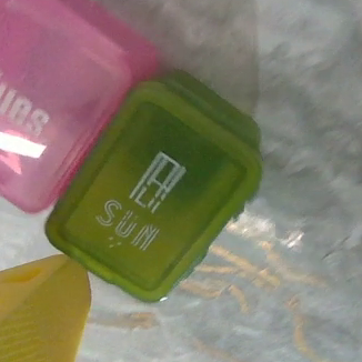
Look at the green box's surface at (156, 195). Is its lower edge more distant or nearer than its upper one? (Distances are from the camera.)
More distant.

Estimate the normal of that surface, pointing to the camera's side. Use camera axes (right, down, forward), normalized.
[-0.18, 0.44, -0.88]

